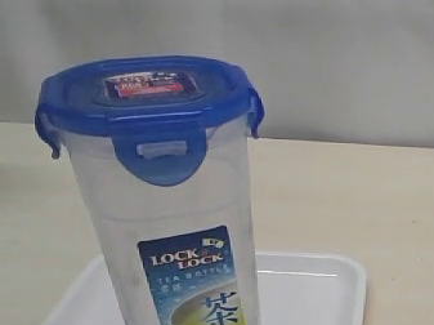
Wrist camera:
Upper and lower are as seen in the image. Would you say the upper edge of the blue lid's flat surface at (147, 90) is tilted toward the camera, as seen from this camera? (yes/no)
No.
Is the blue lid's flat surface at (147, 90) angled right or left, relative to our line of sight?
Left.
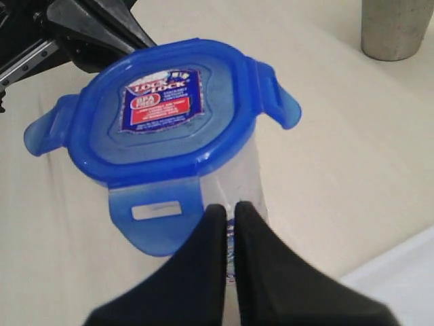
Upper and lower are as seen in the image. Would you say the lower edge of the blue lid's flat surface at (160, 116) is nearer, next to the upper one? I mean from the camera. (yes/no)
Yes.
